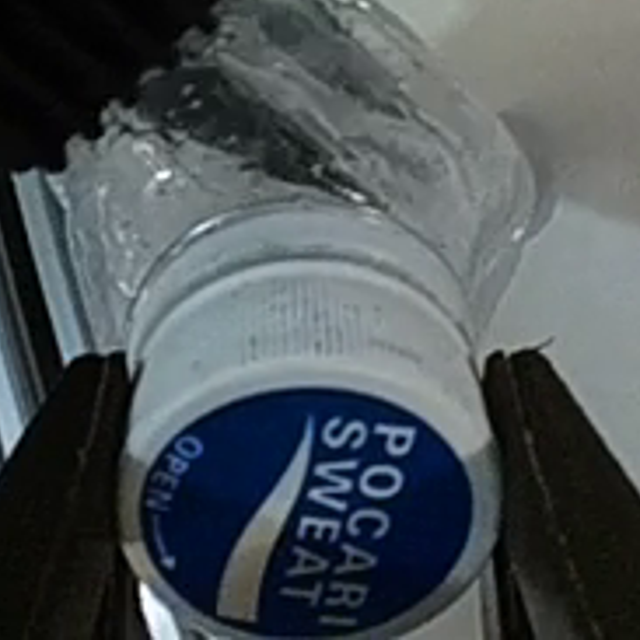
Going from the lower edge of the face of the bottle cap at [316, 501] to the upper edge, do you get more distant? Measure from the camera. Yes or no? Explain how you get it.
Normal (right, down, forward): [0.04, 0.35, -0.93]
Result: No.
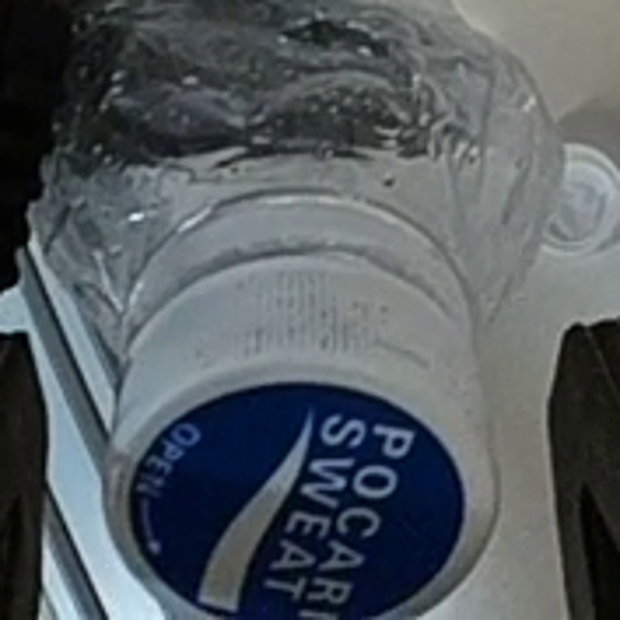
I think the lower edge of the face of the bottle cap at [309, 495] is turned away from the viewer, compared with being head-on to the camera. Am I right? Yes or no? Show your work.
Normal (right, down, forward): [0.01, 0.47, -0.88]
Result: Yes.
